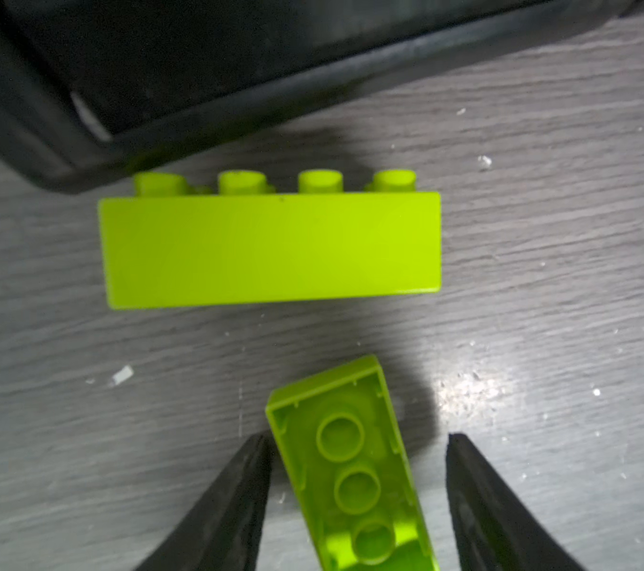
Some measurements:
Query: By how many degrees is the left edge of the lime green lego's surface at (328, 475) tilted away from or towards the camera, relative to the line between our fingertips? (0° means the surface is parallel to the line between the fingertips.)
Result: towards by 5 degrees
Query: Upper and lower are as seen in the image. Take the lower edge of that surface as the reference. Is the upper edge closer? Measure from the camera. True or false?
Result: true
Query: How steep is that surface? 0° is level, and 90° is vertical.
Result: 2 degrees
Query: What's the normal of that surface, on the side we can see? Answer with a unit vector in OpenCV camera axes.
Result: x=0.01, y=0.13, z=-0.99
